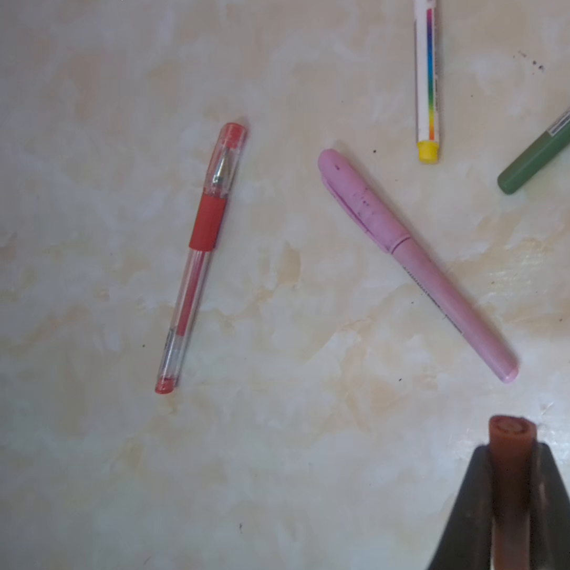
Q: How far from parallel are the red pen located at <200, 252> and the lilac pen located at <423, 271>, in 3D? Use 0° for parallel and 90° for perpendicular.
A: 67 degrees
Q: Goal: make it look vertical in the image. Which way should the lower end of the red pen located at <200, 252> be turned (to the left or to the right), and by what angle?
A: turn it 15 degrees to the right
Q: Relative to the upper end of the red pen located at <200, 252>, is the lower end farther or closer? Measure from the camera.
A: farther
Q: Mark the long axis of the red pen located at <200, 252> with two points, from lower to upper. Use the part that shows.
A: <162, 393> and <233, 122>
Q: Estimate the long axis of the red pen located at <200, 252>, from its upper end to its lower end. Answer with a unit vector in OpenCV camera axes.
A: x=-0.23, y=0.91, z=0.35
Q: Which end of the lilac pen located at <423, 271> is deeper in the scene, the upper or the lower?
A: the upper end
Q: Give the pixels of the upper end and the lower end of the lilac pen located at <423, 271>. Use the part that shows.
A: <318, 155> and <517, 374>
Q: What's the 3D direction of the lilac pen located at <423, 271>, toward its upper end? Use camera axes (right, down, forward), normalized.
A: x=-0.58, y=-0.72, z=0.39
